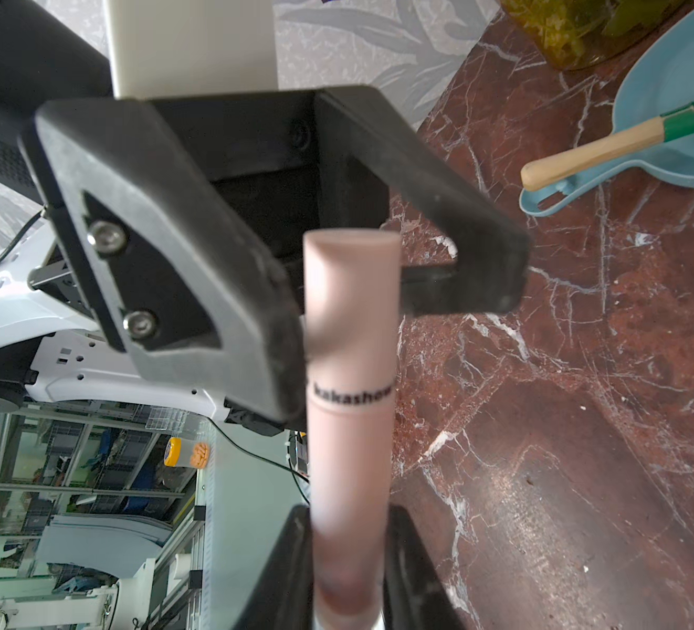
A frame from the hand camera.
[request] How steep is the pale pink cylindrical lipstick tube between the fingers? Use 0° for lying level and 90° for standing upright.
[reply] 26 degrees
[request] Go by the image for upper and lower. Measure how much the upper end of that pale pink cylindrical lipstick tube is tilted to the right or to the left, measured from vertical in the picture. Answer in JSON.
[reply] {"direction": "right", "degrees": 1}
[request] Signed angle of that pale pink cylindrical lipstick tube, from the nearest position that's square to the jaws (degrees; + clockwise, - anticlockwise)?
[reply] 0
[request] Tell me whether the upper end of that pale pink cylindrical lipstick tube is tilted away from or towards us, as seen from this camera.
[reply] Towards
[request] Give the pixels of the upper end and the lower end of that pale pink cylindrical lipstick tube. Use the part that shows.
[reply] (354, 229) and (348, 629)
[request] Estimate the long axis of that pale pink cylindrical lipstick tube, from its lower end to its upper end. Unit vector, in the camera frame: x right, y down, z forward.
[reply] [0.01, -0.96, -0.29]
